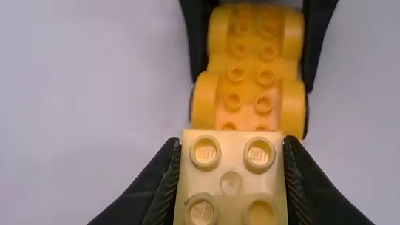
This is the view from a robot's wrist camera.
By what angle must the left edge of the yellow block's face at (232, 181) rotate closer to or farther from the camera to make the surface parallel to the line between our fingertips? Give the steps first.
Normal (right, down, forward): x=-0.10, y=-0.35, z=-0.93
Line between the fingertips: x=1.00, y=0.00, z=-0.09
Result: turn it closer to the camera by 1 degree
